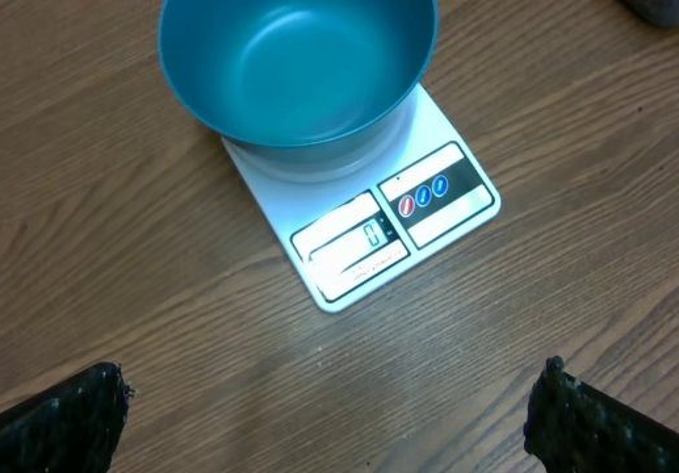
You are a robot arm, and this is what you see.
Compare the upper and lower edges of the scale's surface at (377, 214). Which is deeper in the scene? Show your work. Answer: Normal (right, down, forward): x=0.00, y=-0.16, z=-0.99
Result: Upper.
